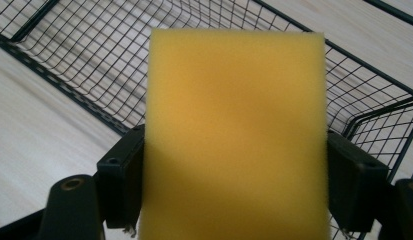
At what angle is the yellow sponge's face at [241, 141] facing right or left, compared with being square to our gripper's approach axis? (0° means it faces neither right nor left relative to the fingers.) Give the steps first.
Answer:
Normal (right, down, forward): (0.01, -0.05, -1.00)
Fingers: (0.00, -0.31, 0.95)
Result: right by 1°
